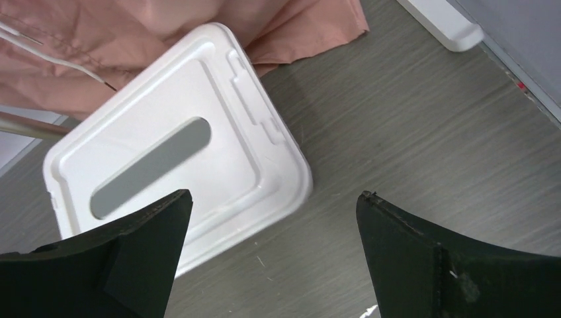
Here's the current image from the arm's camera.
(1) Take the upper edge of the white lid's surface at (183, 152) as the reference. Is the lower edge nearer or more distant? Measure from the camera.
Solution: Nearer
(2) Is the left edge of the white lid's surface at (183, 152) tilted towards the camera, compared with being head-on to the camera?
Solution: No
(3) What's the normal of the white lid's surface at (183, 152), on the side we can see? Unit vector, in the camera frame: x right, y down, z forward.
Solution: [-0.33, -0.12, -0.94]
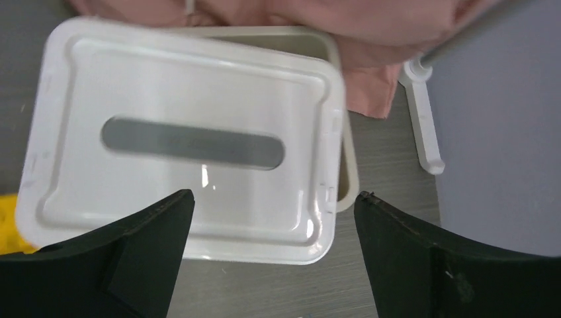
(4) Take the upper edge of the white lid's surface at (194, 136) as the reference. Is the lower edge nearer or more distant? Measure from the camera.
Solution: Nearer
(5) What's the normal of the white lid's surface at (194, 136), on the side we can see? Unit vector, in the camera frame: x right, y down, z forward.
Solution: [0.23, -0.11, -0.97]
